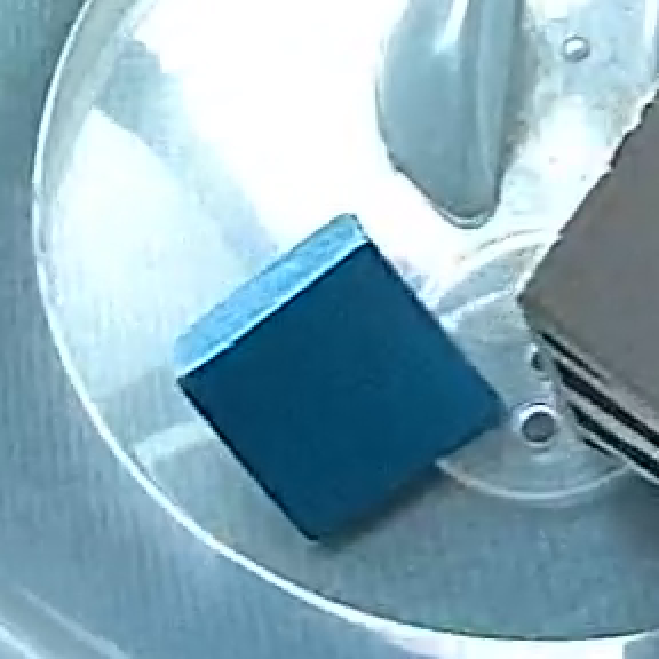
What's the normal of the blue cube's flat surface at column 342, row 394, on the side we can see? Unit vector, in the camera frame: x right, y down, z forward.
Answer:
(0.08, 0.23, -0.97)
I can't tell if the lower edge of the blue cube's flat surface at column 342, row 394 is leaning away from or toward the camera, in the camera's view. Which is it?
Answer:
Away
